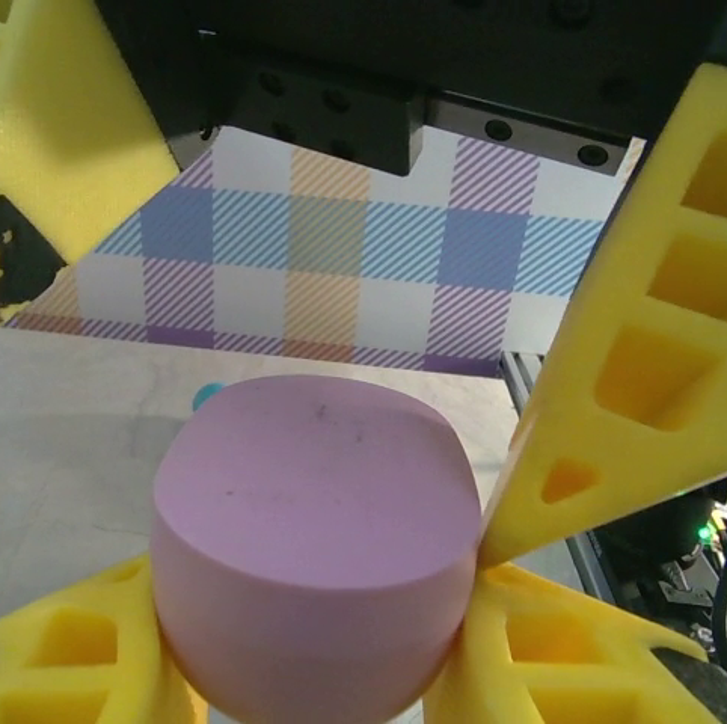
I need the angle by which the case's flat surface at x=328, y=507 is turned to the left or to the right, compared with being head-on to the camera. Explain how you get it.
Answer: Normal (right, down, forward): x=0.11, y=-0.90, z=-0.43
Result: right by 7 degrees
